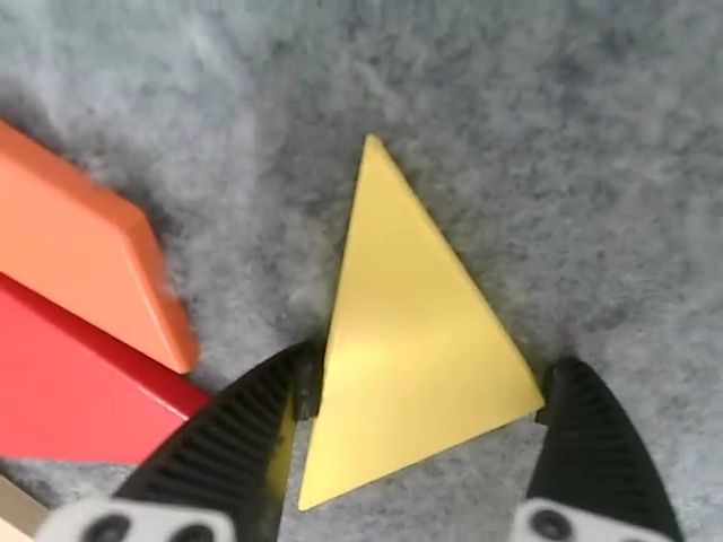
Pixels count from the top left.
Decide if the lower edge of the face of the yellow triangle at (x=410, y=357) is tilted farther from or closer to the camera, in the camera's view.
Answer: farther
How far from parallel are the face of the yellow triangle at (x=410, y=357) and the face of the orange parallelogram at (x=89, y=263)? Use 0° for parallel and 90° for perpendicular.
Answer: 6°
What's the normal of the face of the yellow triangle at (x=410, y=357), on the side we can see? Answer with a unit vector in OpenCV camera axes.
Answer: x=-0.06, y=0.48, z=-0.87
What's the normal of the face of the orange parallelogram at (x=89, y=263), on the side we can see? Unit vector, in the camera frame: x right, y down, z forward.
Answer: x=-0.13, y=0.54, z=-0.83
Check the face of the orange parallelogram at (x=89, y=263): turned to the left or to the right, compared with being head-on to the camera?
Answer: left
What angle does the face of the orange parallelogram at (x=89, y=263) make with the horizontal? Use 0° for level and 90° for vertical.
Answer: 4°
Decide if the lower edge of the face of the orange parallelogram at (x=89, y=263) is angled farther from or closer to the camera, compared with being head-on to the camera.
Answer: farther
